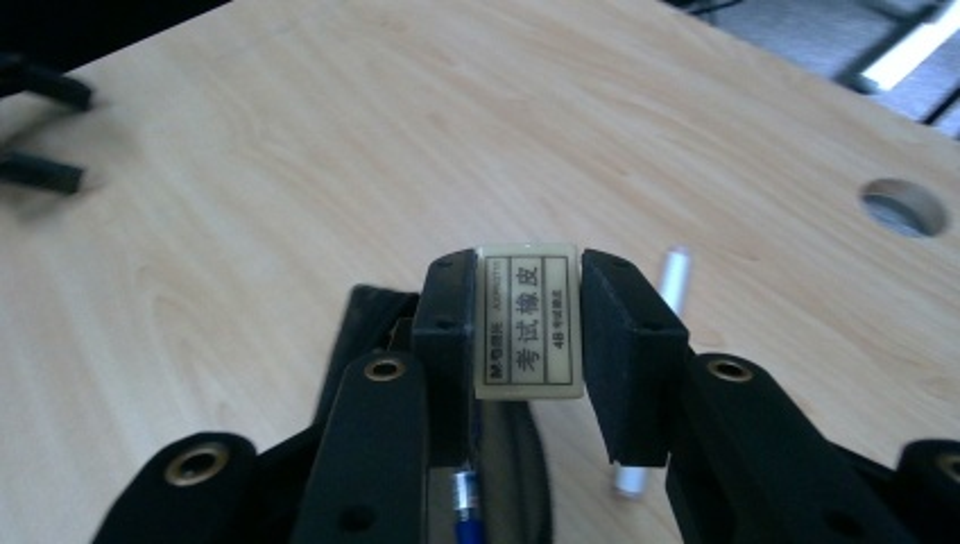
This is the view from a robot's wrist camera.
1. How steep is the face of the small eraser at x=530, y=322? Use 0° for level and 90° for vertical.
16 degrees.
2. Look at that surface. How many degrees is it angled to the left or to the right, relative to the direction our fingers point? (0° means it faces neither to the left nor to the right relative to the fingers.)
0 degrees.
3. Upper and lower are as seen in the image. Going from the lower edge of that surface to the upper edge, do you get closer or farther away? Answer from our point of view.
Farther away.
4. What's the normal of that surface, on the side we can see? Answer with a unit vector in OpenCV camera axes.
x=0.01, y=-0.29, z=-0.96
